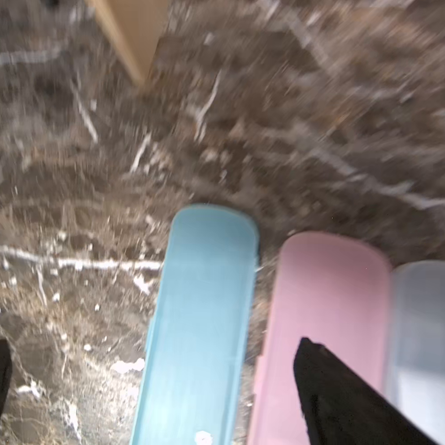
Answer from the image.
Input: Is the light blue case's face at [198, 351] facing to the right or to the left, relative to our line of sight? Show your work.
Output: Normal (right, down, forward): x=-0.12, y=-0.12, z=-0.99
Result: Left
